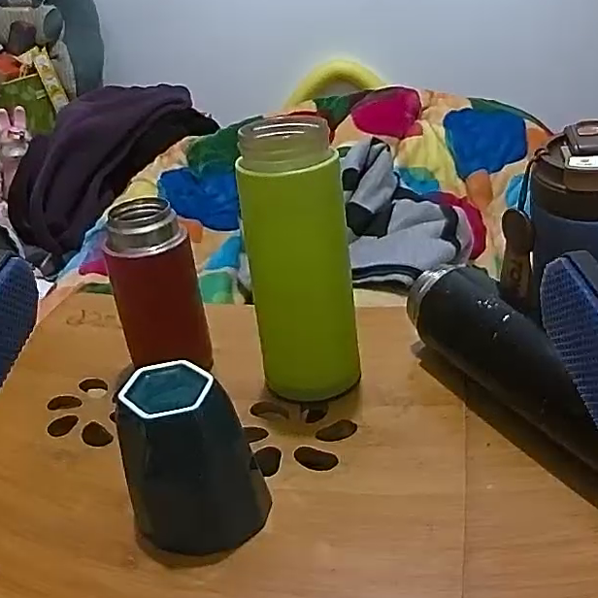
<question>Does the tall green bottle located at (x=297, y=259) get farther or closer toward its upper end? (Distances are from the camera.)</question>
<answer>closer</answer>
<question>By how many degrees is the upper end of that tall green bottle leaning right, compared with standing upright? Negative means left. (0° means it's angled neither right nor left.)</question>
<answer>0</answer>
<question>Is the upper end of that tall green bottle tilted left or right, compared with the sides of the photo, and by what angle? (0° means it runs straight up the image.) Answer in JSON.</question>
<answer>{"direction": "left", "degrees": 7}</answer>
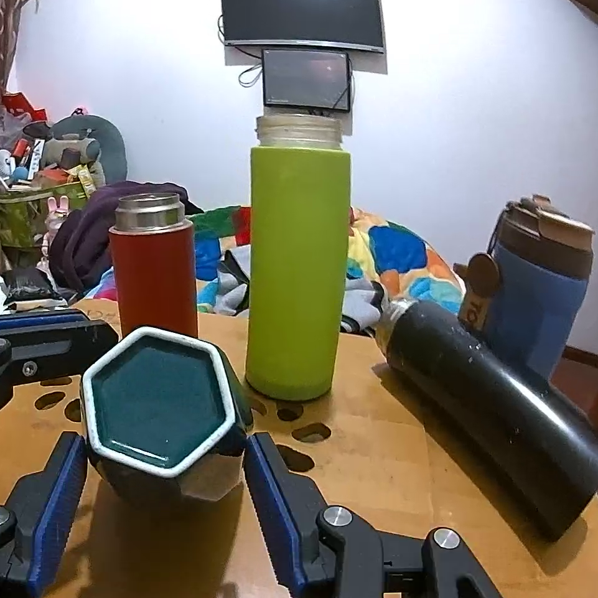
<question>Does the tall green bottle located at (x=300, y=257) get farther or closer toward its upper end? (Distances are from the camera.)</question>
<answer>closer</answer>
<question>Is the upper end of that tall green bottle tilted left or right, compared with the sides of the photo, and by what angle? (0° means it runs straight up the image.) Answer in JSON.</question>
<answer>{"direction": "right", "degrees": 4}</answer>
